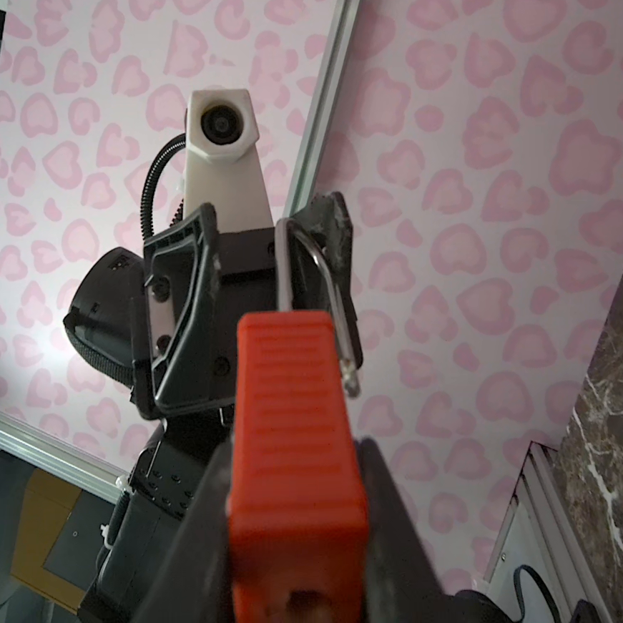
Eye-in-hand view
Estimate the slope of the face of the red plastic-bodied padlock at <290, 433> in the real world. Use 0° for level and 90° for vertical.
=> 78°
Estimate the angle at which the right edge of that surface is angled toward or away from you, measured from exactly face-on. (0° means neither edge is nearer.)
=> toward by 3°
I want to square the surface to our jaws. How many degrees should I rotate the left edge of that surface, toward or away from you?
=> turn it toward me by 2°
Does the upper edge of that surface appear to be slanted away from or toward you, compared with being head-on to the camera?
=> away
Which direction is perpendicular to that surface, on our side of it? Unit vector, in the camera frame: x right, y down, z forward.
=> x=-0.02, y=-0.78, z=-0.62
